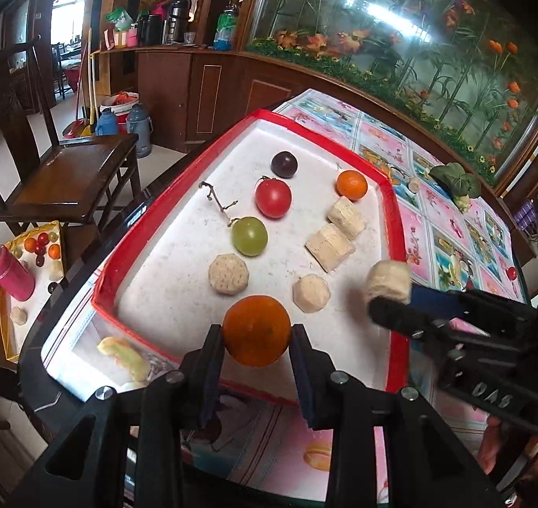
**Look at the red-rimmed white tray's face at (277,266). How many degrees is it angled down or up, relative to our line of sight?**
32 deg up

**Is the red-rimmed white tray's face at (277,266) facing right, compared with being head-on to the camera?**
Yes

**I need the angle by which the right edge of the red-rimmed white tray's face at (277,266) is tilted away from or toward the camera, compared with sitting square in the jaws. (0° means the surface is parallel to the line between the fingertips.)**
14 deg away

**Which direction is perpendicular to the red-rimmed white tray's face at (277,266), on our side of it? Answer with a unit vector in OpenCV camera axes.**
x=0.29, y=-0.54, z=-0.79

